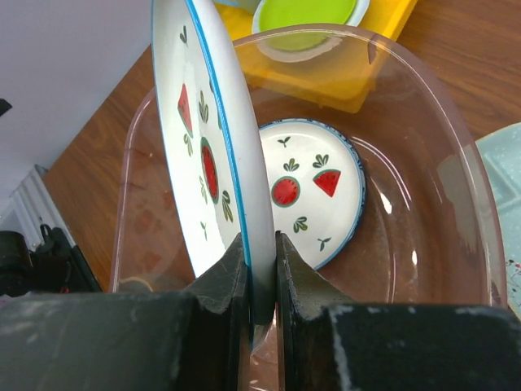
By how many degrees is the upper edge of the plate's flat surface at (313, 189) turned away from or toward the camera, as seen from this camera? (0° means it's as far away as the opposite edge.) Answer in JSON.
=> {"direction": "away", "degrees": 18}
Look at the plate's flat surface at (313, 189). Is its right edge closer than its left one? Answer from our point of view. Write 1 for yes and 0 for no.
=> 1
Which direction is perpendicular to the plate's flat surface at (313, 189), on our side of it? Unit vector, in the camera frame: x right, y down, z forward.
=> (-0.50, -0.28, -0.82)
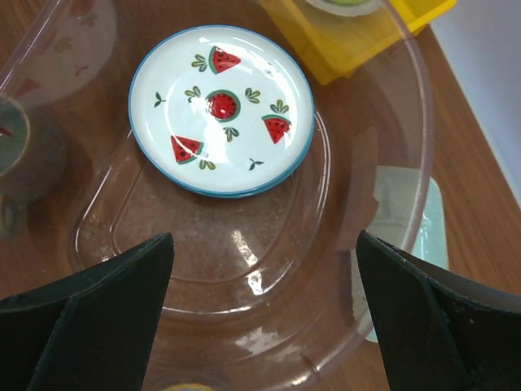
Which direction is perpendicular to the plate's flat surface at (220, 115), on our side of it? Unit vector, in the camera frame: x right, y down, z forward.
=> (0.14, -0.22, -0.97)
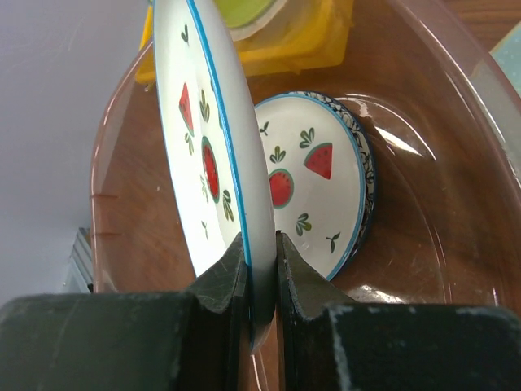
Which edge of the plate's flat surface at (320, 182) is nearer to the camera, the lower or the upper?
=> the lower edge
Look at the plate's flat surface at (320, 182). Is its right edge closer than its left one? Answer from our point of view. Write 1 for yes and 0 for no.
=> 1
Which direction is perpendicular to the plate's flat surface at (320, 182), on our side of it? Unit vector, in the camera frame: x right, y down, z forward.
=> (-0.75, -0.10, -0.65)
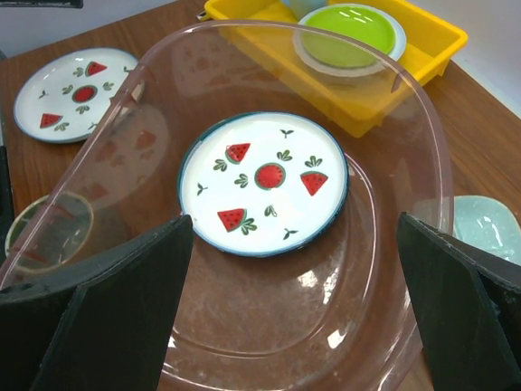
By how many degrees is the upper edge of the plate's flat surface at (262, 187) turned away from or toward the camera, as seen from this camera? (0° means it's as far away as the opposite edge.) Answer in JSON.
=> {"direction": "away", "degrees": 32}
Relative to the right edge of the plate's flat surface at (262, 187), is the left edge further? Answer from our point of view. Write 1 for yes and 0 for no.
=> 1
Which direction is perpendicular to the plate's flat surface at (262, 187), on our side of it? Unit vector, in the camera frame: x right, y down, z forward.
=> (-0.20, -0.50, -0.84)
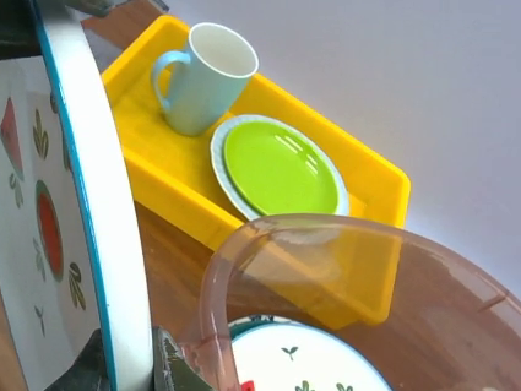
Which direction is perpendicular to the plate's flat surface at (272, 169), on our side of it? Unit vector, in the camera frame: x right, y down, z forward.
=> (0.53, -0.53, -0.66)
